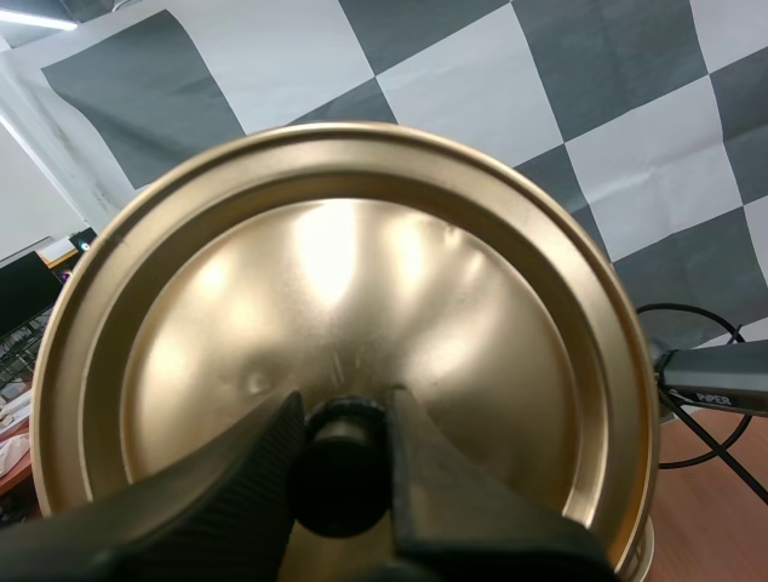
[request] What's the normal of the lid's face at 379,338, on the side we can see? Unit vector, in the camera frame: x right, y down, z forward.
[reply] x=0.03, y=-0.04, z=-1.00
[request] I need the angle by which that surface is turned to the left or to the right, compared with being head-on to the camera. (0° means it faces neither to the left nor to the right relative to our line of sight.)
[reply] 1 degree to the right
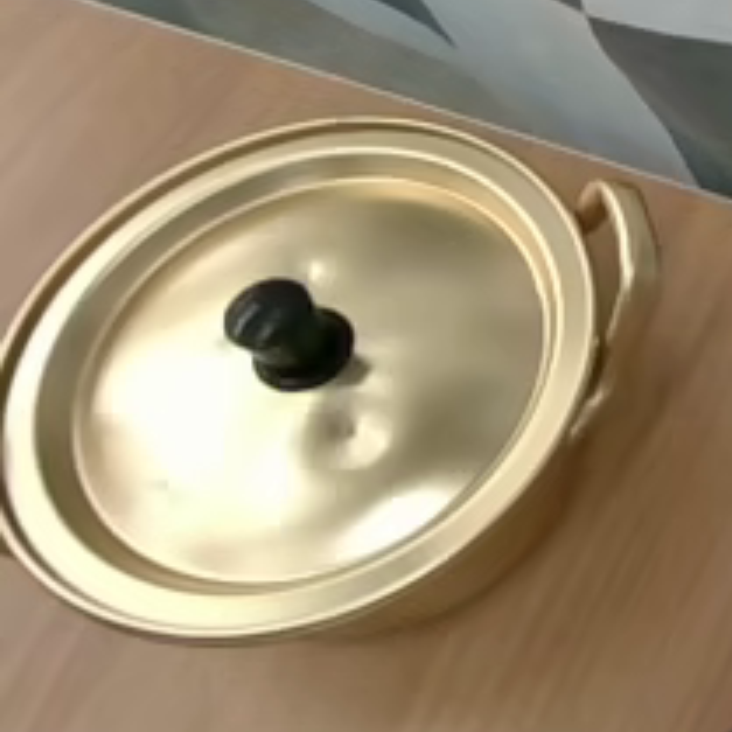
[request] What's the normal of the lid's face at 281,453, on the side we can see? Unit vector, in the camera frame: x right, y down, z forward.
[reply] x=-0.32, y=-0.48, z=-0.82
